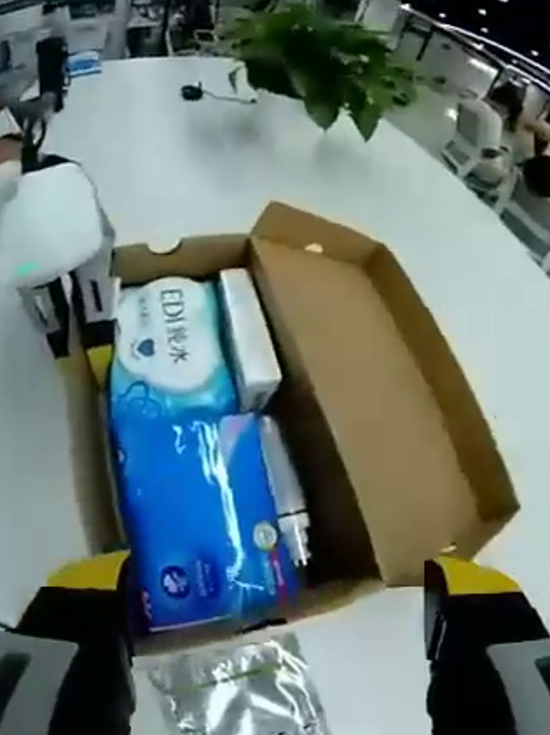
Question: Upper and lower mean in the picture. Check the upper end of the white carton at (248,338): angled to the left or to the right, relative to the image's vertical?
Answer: left

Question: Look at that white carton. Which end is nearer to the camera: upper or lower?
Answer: lower

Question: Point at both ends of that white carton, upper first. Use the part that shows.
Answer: (231,268) and (265,409)

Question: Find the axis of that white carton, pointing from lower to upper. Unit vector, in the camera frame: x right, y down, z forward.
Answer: (-0.23, -0.86, 0.46)

